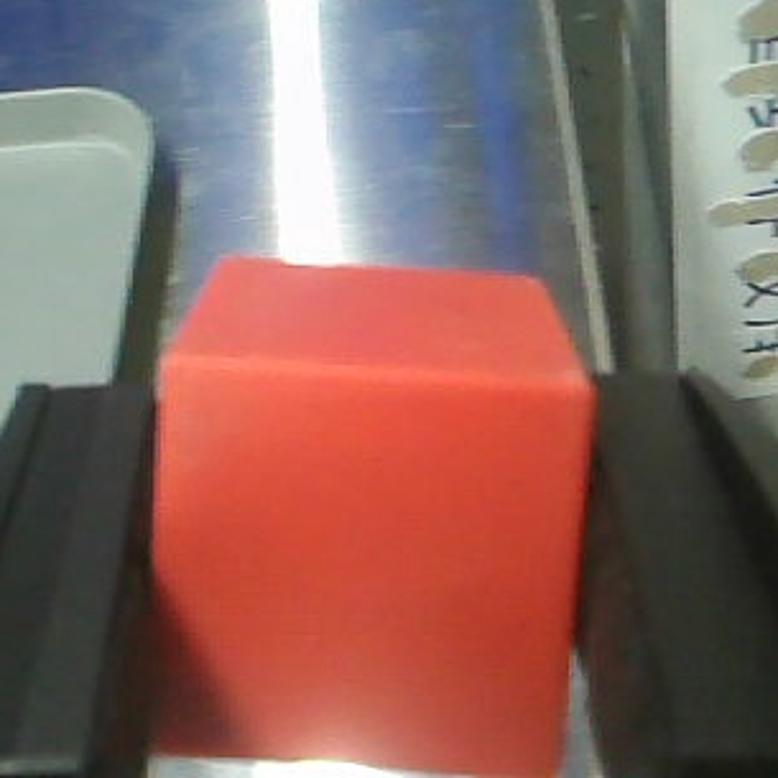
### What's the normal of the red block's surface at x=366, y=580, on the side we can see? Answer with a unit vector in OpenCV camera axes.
(0.02, 0.36, -0.93)

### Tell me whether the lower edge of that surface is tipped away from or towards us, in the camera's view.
away

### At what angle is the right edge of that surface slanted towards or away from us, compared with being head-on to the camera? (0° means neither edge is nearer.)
0 deg

